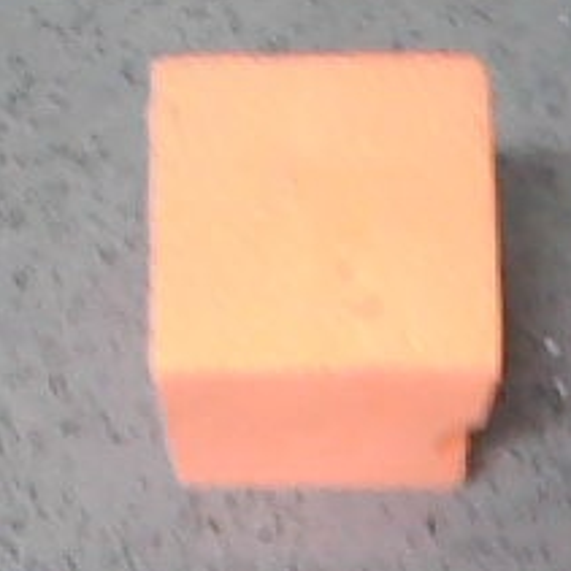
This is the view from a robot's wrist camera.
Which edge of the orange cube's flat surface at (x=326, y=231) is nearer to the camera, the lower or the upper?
lower
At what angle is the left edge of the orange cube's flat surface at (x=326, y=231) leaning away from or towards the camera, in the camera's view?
0 deg
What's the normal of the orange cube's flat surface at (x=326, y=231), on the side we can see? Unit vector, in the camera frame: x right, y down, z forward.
(-0.03, -0.45, -0.89)
